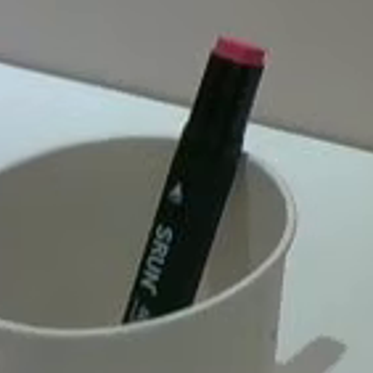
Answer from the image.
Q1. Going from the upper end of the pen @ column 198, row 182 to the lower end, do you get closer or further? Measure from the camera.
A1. further

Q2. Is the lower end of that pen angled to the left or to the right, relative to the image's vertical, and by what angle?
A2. 17 degrees to the left

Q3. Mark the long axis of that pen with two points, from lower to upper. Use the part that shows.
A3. column 153, row 327 and column 242, row 43

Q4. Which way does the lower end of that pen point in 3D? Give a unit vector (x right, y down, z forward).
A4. [-0.26, 0.95, 0.18]

